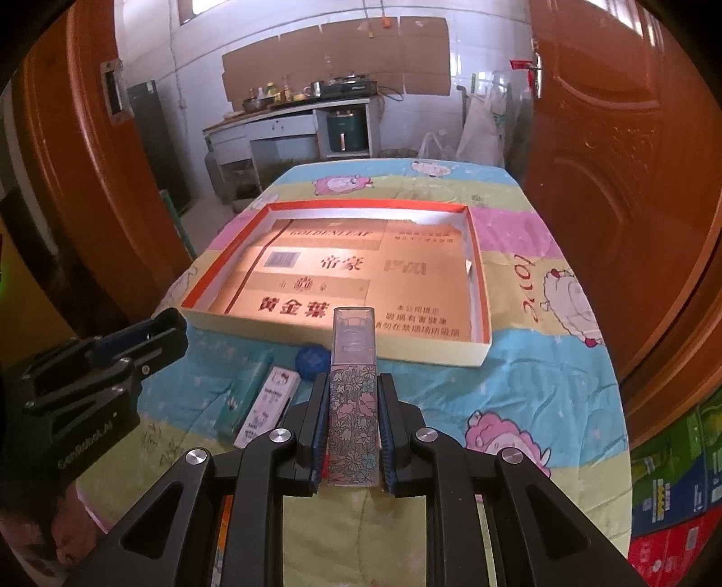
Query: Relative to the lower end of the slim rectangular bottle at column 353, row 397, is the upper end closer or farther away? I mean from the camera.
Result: Farther away.
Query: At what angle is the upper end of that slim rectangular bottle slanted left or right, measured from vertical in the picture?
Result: Right by 1°.
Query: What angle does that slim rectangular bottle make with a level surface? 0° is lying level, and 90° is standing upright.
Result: 10°.
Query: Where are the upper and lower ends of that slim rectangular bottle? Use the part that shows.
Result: column 354, row 306 and column 352, row 486
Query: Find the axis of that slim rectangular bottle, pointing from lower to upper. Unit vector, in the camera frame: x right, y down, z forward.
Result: (0.00, -0.81, 0.58)
